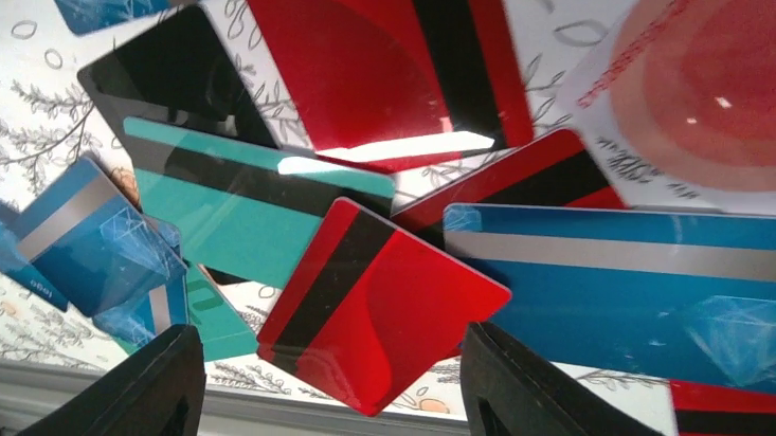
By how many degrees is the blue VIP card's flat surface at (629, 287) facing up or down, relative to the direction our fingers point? 6° down
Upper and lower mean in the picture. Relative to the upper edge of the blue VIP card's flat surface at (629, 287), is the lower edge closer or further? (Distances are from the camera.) further
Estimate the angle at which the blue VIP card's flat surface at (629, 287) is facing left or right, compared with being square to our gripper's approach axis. 17° left
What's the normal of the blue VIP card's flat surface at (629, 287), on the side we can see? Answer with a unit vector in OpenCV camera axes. x=-0.21, y=0.56, z=-0.80
